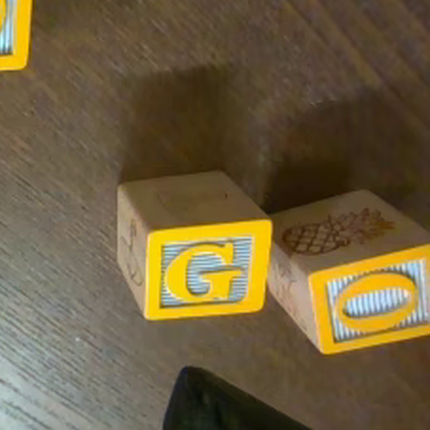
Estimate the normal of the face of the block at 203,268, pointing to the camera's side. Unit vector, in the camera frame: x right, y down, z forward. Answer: [0.34, 0.48, -0.81]
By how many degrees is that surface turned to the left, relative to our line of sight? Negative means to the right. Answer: -22
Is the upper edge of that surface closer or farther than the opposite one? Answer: closer
